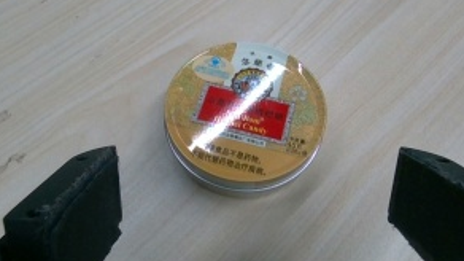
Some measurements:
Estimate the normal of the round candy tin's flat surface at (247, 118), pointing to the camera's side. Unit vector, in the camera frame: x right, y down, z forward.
[0.03, -0.46, -0.89]

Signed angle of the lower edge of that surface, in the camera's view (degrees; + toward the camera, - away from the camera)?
29

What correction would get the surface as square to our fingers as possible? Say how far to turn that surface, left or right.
Turn it left by 1°.

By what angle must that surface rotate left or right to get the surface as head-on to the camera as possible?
Turn it left by 4°.

